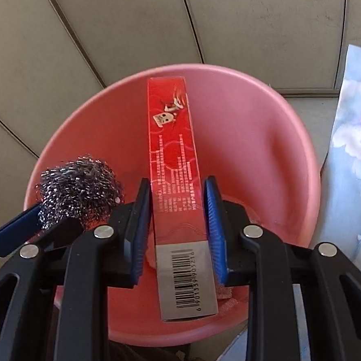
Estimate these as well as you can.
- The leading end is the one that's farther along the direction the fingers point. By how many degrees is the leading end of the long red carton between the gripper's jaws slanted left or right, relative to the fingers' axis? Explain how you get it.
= Ends: upper (x=166, y=76); lower (x=188, y=319)
Axis, lower to upper (right, down, forward): x=-0.09, y=-0.88, z=0.46
Fingers: x=-0.01, y=-0.48, z=0.88
Result: 6° left
